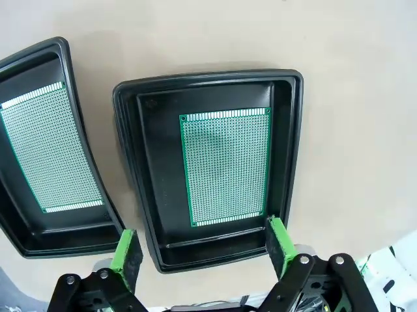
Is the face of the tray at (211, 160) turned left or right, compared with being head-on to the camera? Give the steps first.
Normal (right, down, forward): x=0.20, y=0.42, z=-0.88
Result: Right.

